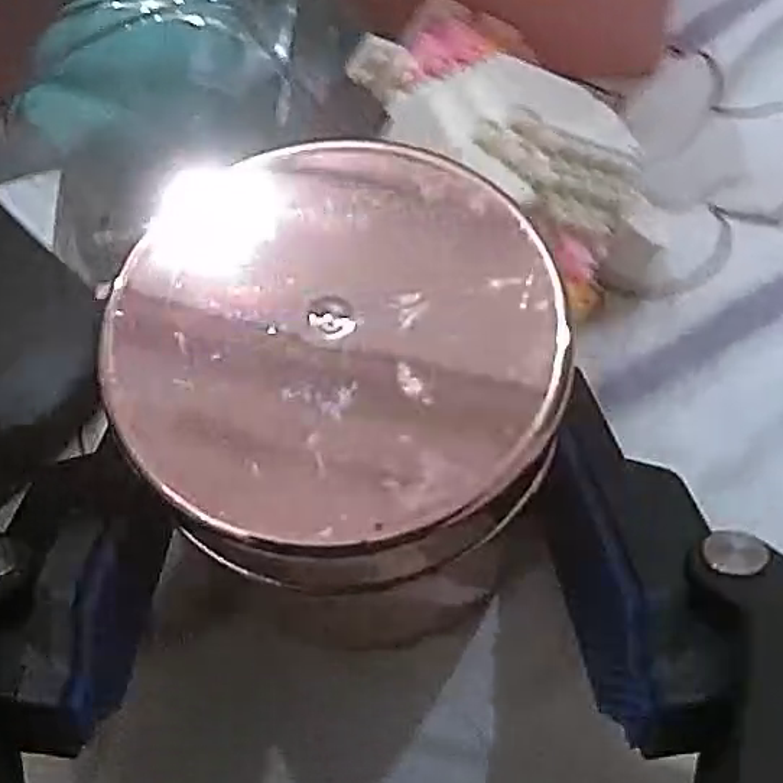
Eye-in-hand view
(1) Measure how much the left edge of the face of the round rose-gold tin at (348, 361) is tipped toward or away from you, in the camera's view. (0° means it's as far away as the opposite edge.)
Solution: Toward by 1 degree
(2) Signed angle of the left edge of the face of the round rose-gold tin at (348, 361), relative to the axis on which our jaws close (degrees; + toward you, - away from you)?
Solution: 1
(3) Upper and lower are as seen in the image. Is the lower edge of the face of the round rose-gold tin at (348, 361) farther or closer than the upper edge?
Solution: Closer
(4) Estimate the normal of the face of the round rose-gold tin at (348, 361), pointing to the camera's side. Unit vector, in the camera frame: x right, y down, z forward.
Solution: (0.06, -0.36, -0.93)
